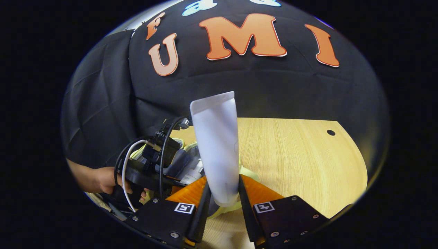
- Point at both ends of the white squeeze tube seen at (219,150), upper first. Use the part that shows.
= (212,92) and (228,206)
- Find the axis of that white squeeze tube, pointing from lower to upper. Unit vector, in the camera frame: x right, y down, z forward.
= [-0.10, -0.97, -0.23]
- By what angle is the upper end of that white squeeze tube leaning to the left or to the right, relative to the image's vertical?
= To the left by 8°.
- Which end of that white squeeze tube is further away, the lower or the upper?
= The lower end.
